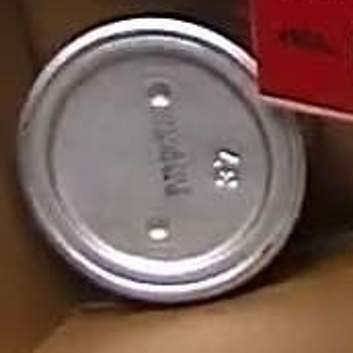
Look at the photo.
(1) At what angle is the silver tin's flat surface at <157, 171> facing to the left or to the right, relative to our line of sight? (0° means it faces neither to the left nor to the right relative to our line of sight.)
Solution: 10 degrees left.
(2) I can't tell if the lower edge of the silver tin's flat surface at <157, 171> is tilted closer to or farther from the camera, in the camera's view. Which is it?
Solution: Farther.
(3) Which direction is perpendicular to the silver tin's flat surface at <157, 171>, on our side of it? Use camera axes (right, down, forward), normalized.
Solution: (-0.15, 0.19, -0.97)
